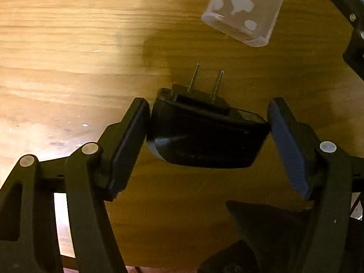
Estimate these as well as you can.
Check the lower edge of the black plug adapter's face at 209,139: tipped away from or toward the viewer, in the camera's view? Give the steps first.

Normal (right, down, forward): [0.06, 0.51, -0.86]
Result: Away

